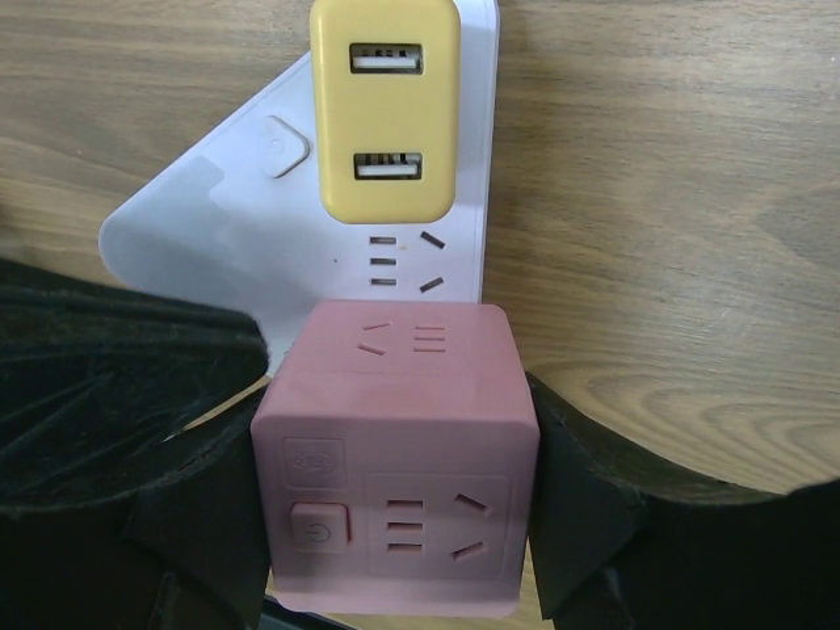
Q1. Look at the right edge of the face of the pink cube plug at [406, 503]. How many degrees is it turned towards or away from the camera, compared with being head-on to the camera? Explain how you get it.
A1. Normal (right, down, forward): x=0.00, y=0.32, z=-0.95
Result: towards by 2 degrees

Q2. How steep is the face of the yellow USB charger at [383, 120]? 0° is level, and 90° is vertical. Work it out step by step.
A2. Normal (right, down, forward): x=0.02, y=0.41, z=-0.91
Up: x=-0.29, y=0.39, z=-0.87
Result: 18 degrees

